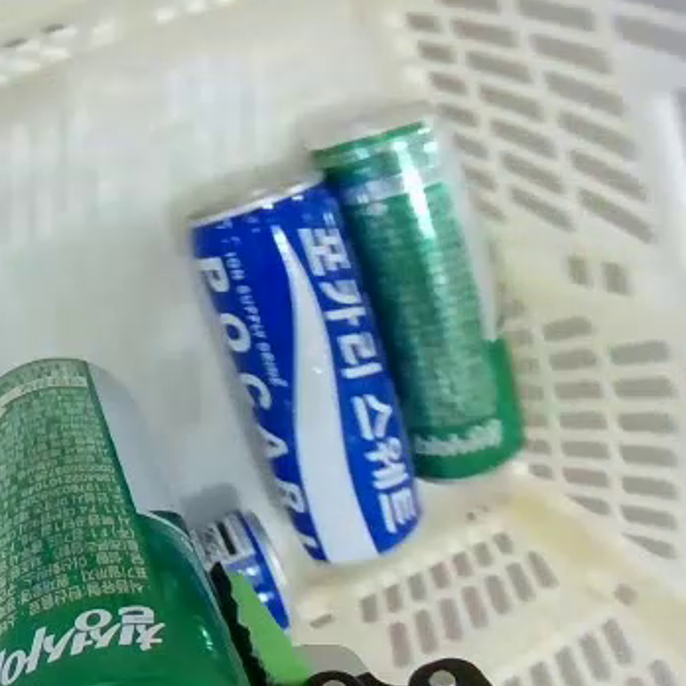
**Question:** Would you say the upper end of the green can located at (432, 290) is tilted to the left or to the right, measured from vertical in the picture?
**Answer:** left

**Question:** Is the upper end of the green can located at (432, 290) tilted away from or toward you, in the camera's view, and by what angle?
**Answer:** 16 deg toward

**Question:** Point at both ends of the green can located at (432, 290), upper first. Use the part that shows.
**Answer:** (370, 111) and (477, 474)

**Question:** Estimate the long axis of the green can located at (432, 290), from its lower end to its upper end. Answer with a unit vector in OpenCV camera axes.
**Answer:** (-0.29, -0.91, -0.29)

